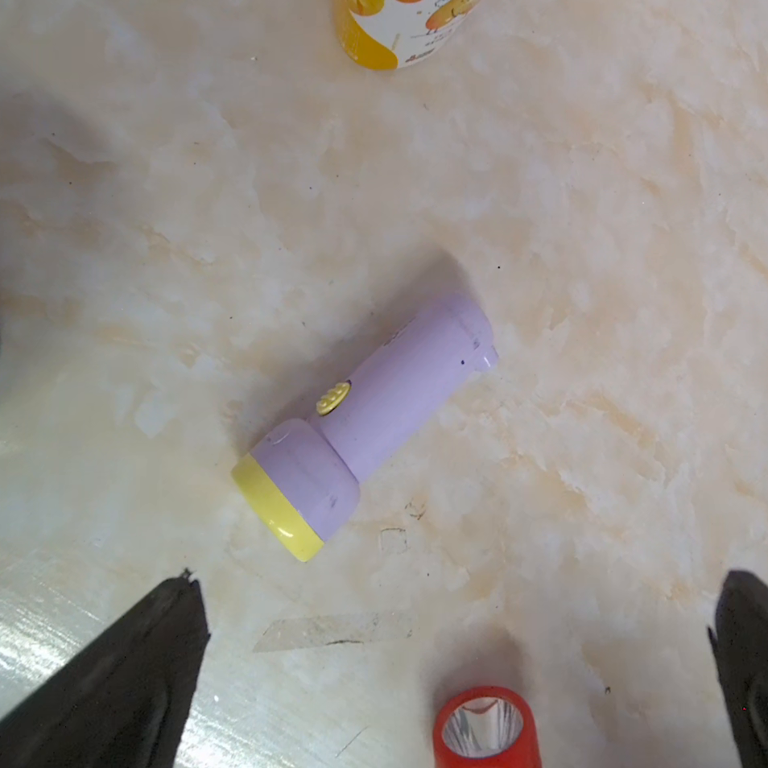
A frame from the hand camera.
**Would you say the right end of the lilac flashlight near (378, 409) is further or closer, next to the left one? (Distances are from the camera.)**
further

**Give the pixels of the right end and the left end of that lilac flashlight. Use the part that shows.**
(480, 309) and (264, 522)

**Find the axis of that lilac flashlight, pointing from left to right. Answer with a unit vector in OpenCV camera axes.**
(0.72, -0.64, 0.28)

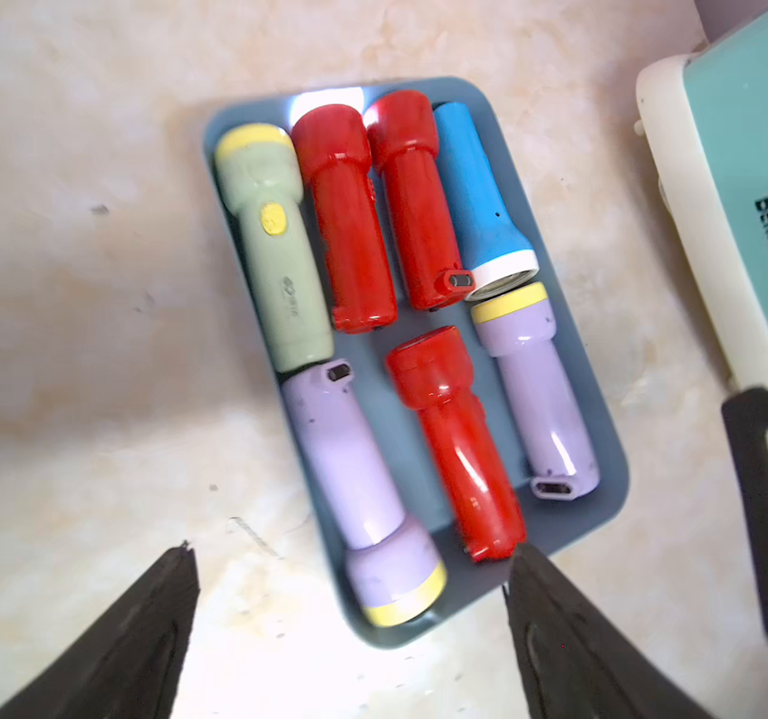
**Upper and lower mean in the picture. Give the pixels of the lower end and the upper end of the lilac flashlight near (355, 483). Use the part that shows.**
(413, 617) and (307, 369)

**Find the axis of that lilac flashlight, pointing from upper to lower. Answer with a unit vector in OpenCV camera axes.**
(0.43, 0.90, -0.04)

